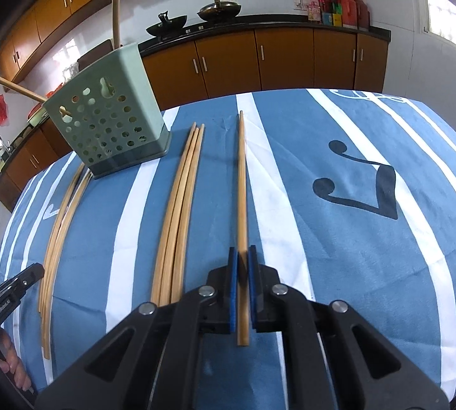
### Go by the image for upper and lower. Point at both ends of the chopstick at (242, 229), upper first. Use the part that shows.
(241, 111) and (243, 346)

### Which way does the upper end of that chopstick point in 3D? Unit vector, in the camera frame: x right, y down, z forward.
(0.04, -0.80, 0.60)

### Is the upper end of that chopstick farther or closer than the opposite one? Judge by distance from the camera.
Farther

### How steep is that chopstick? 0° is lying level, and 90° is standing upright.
0 degrees

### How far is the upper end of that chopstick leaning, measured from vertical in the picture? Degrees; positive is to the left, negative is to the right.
1

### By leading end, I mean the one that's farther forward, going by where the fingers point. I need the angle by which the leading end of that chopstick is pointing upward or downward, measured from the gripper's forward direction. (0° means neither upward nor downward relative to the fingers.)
38 degrees upward

